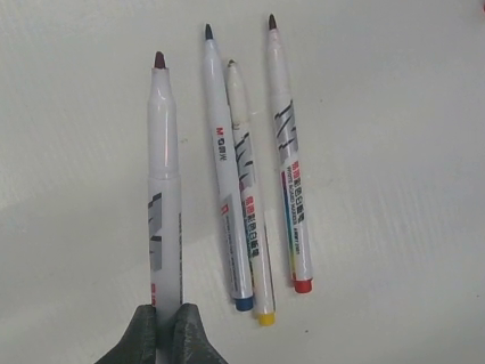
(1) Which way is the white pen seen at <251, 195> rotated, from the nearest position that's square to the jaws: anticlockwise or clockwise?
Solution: anticlockwise
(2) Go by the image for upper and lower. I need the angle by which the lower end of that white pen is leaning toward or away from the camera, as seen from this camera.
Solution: away by 8 degrees
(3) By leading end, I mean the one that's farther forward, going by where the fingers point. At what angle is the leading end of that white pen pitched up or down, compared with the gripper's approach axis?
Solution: up by 54 degrees
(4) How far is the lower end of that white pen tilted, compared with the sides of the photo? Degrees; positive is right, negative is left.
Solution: 8
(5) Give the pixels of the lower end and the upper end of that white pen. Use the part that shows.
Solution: <268, 325> and <232, 60>
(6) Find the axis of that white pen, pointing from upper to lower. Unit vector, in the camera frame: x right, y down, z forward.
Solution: (0.14, 0.99, 0.09)
